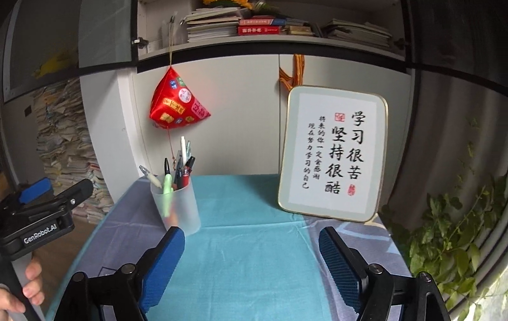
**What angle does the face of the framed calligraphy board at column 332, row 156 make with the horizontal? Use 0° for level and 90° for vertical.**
65°

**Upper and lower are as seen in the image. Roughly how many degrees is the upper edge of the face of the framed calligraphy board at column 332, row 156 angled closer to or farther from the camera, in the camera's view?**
2° farther from the camera

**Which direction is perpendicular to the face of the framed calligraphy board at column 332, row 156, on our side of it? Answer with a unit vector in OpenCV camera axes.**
(-0.32, -0.01, -0.95)

